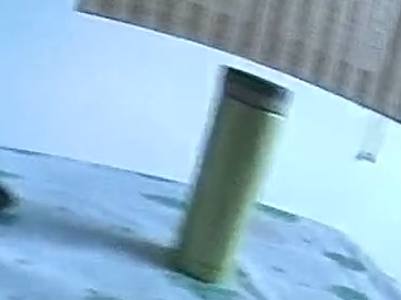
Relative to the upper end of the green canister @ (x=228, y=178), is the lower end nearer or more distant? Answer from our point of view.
more distant
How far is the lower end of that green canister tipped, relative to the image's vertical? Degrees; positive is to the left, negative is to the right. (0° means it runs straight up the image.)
17
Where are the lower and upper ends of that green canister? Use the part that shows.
(x=195, y=278) and (x=256, y=77)
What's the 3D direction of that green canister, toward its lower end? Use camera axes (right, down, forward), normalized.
(-0.30, 0.94, 0.17)
